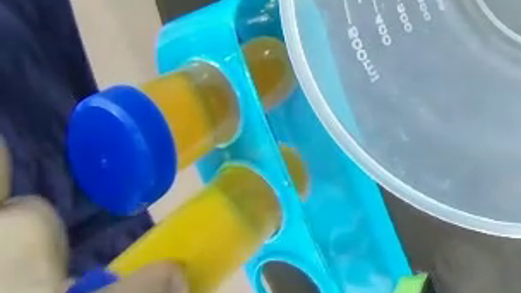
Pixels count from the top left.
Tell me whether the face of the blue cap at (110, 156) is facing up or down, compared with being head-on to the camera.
down

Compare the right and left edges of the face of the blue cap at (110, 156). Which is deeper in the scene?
the left edge

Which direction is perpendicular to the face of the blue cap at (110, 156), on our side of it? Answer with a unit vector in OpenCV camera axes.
x=-0.41, y=0.29, z=-0.86

